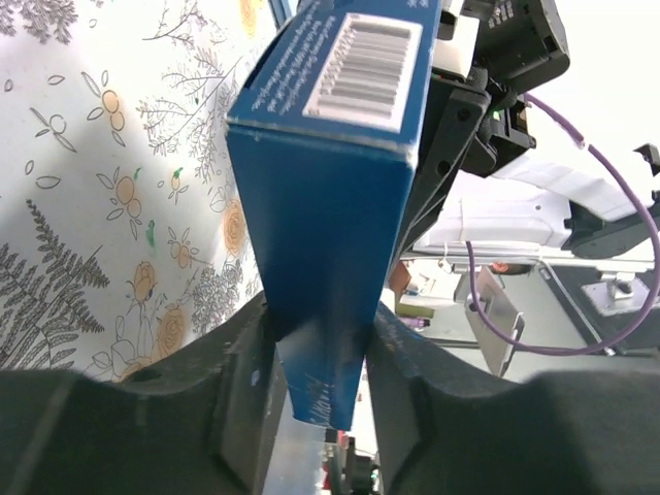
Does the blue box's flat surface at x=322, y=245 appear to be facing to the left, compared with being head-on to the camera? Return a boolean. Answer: True
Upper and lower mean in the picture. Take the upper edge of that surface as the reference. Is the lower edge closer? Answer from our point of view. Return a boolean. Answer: False
